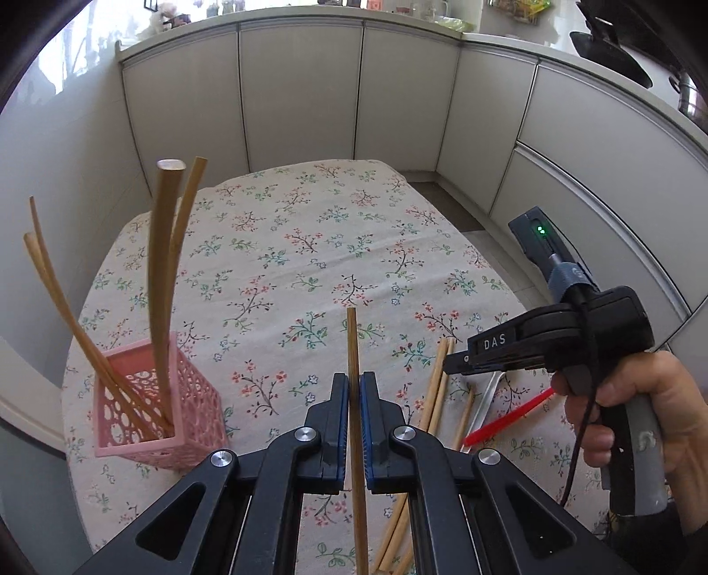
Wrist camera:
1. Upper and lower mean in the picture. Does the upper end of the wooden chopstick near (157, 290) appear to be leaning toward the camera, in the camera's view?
yep
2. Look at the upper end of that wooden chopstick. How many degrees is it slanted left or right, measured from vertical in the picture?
0°
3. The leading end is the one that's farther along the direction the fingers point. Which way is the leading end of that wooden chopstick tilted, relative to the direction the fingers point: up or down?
down
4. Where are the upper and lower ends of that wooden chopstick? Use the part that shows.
(173, 159) and (172, 422)
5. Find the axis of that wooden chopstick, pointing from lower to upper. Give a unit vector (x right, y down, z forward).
(0.50, -0.68, -0.54)
